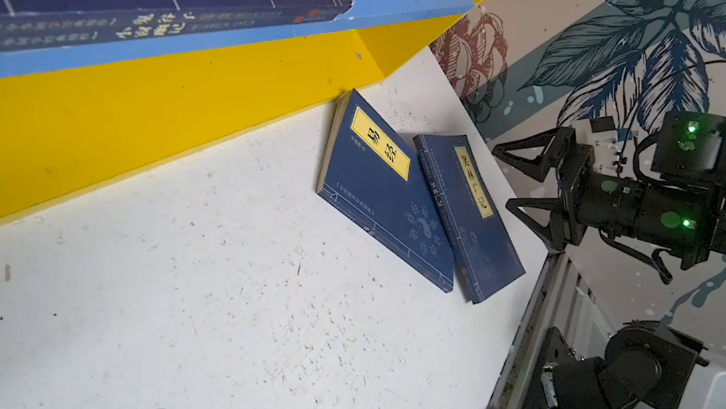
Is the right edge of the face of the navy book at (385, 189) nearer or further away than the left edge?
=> Further away
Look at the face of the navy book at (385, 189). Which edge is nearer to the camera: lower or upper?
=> Lower
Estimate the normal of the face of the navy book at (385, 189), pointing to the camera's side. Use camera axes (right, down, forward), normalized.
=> (0.70, -0.32, -0.64)
